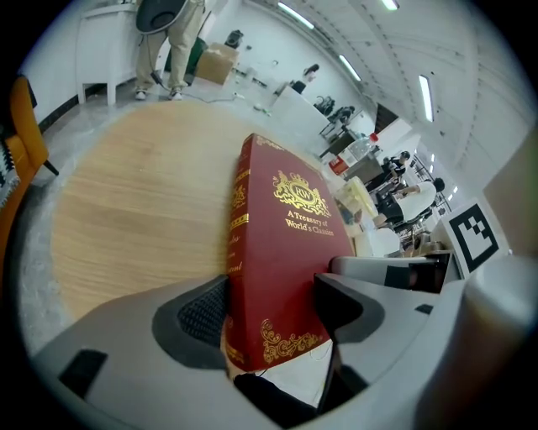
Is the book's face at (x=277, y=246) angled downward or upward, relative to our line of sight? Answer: up
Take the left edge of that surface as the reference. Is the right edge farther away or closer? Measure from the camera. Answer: farther away
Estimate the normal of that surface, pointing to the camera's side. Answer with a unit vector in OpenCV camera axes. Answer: (0.50, -0.49, -0.71)
